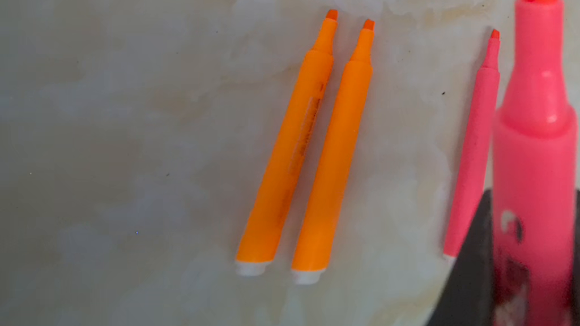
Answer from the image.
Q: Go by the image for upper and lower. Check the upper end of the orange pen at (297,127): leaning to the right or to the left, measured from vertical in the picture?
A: Right
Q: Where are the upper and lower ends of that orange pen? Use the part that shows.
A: (334,9) and (249,275)
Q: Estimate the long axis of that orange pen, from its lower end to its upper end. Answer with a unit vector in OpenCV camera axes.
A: [0.21, -0.98, 0.01]
